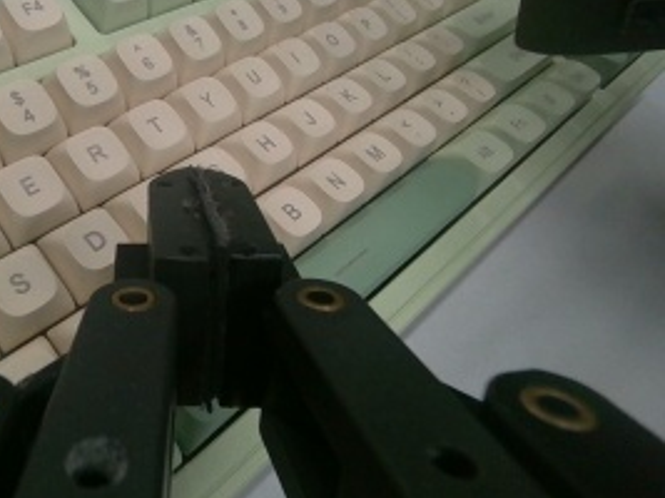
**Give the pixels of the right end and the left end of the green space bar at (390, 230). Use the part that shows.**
(477, 165) and (312, 288)

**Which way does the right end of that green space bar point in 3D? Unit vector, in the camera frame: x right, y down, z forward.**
[0.59, -0.44, 0.68]

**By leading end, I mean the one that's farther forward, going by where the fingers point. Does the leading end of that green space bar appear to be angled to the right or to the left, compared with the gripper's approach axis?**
To the right.

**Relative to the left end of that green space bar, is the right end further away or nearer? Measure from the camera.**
Further away.

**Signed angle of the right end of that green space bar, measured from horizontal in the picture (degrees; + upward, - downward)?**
37

